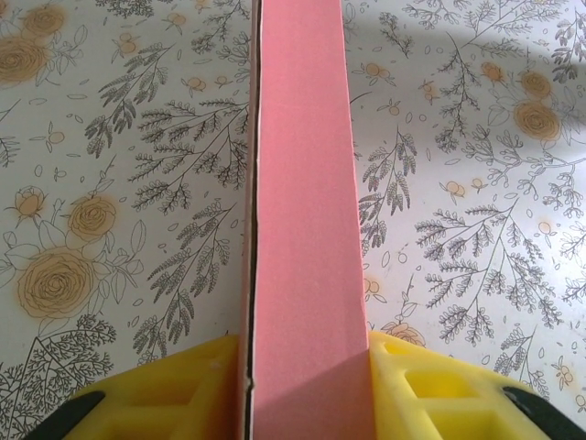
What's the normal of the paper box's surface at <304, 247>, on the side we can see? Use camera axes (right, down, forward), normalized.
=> x=0.17, y=-0.36, z=-0.92
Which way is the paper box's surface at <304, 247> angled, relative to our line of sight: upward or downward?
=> up
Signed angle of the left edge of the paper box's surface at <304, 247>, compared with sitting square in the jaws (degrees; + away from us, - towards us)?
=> -11
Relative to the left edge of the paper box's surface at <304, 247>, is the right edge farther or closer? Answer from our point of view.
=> farther
